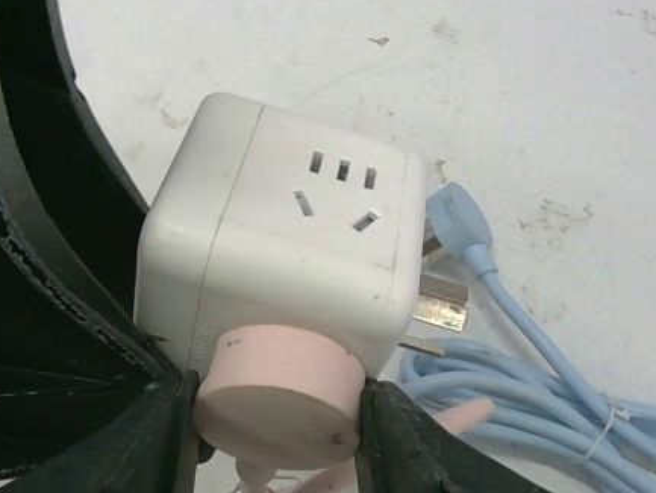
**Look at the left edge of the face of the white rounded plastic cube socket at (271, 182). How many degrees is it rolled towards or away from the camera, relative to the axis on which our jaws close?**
Towards the camera by 10°.

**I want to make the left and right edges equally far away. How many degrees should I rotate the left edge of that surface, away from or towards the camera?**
Turn it away from the camera by 13°.

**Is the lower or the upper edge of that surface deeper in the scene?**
The upper edge.

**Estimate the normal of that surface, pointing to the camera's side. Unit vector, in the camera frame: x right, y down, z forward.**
x=0.22, y=-0.63, z=-0.74

